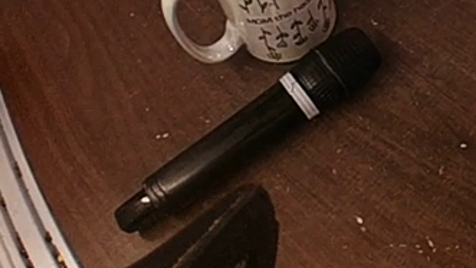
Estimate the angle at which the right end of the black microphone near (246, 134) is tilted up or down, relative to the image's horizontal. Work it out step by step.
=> Ends: right (372, 42); left (118, 225)
Result: Up by 36 deg.
